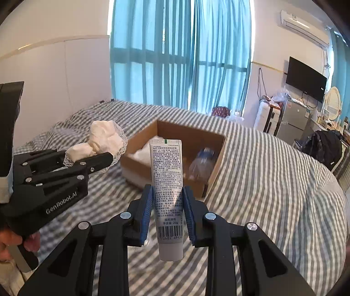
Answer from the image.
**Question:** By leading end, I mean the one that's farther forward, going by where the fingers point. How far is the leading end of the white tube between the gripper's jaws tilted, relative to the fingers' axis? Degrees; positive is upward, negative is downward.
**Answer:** 58

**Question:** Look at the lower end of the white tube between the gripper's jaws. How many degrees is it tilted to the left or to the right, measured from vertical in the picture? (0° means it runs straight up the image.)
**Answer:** 3 degrees to the right

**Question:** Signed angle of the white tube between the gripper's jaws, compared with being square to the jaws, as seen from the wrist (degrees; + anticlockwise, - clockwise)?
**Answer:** 4

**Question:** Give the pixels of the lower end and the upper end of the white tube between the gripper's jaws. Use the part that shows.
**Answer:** x=171, y=261 and x=165, y=138

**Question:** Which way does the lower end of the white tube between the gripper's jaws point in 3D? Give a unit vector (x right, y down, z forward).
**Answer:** [0.07, 0.94, -0.33]

